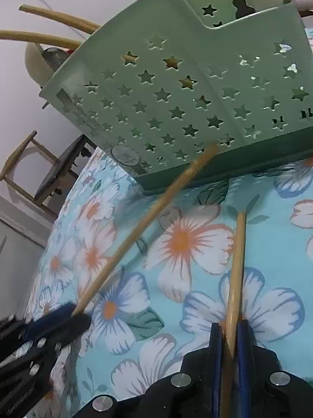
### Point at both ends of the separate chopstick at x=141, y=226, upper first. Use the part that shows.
x=217, y=145 and x=75, y=315

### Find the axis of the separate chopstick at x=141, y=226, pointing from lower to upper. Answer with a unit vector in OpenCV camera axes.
x=0.65, y=-0.74, z=-0.15

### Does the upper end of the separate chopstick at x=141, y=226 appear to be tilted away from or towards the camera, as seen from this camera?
towards

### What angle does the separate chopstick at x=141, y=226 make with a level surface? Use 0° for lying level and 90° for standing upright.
5°

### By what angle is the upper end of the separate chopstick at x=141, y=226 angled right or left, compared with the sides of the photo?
right by 40°

